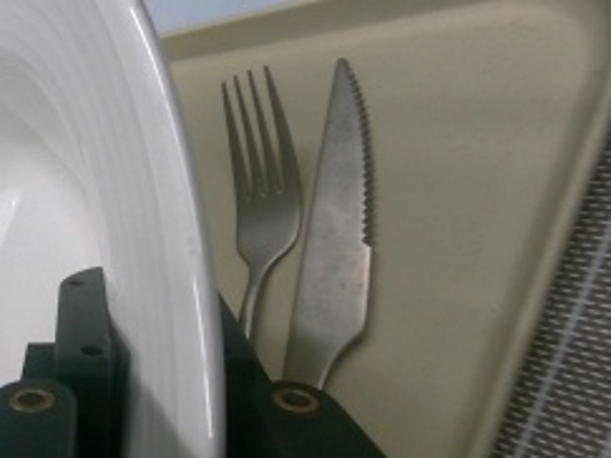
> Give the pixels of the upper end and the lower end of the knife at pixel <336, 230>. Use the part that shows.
<352, 58> and <321, 388>
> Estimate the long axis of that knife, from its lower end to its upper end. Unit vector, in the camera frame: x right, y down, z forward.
[0.07, -0.90, 0.43]
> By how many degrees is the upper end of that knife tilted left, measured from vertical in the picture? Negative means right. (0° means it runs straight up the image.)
-5
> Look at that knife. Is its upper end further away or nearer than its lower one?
Further away
